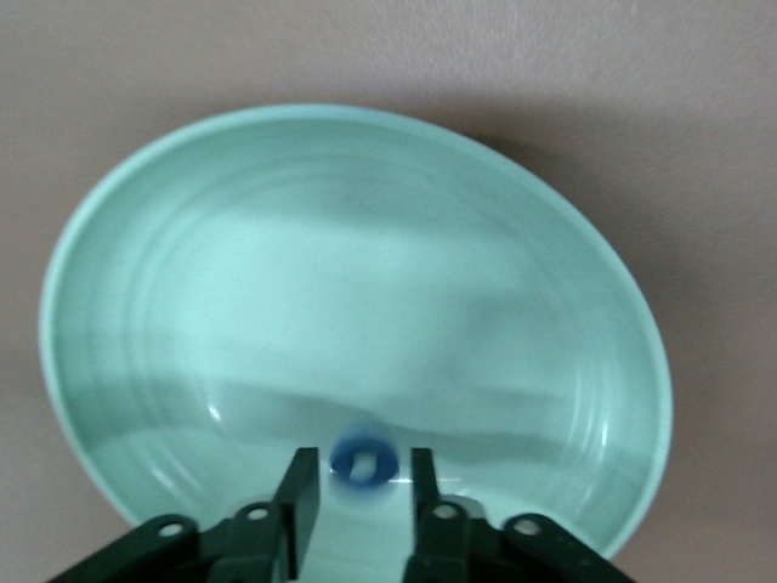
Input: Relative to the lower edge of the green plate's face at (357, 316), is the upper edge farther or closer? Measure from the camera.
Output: closer
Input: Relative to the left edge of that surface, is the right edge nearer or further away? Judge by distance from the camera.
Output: nearer
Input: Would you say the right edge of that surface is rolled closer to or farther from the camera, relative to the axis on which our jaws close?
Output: closer to the camera
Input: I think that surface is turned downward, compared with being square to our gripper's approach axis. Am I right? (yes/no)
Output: yes
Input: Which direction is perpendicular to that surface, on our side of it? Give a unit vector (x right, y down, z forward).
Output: (-0.14, 0.40, -0.90)
